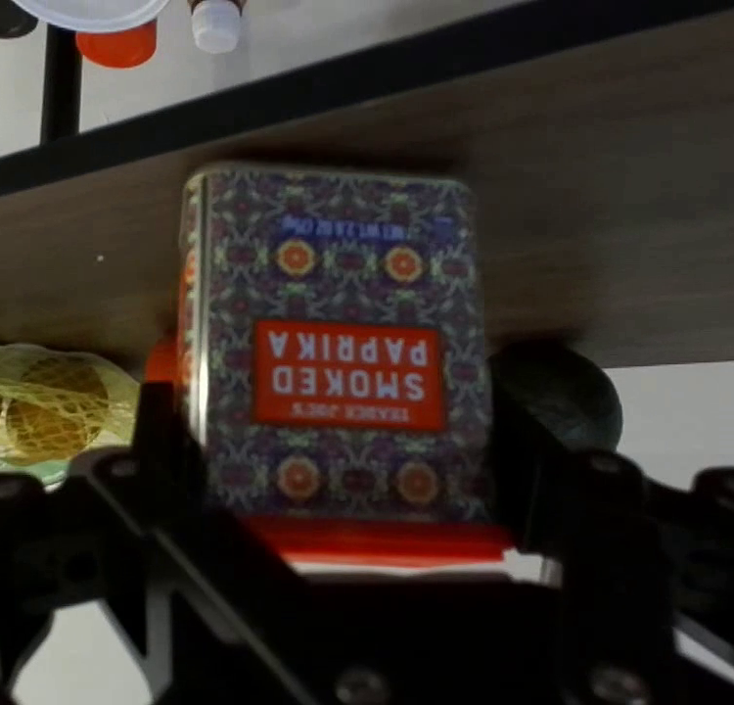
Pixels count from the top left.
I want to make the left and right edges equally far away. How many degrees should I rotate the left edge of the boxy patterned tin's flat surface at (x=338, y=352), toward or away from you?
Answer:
turn it 18 degrees away from me
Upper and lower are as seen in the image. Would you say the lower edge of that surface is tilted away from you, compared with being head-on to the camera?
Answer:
no
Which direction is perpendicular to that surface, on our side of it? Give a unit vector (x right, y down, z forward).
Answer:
x=0.33, y=-0.29, z=-0.90
